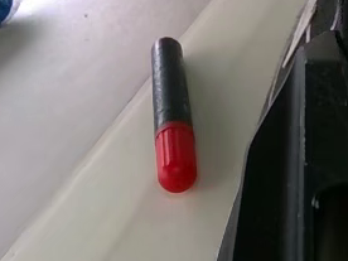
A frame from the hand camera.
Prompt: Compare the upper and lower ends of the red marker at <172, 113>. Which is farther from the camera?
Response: Upper.

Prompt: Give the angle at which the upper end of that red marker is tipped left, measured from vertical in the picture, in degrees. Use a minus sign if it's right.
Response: 6

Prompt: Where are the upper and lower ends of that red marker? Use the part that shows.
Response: <164, 38> and <181, 192>

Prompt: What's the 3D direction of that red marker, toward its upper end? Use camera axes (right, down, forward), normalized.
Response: (-0.08, -0.61, 0.79)

